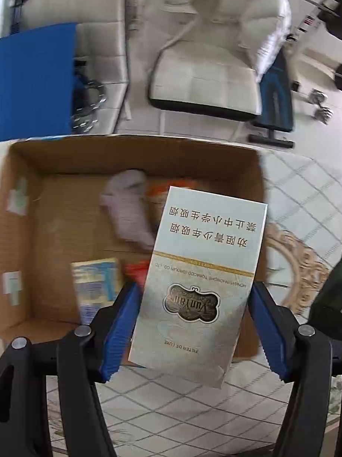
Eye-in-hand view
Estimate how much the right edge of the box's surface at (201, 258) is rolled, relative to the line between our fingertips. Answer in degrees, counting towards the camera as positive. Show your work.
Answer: Normal (right, down, forward): [-0.16, -0.09, -0.98]
Line between the fingertips: [1.00, 0.01, -0.08]
Result: 4
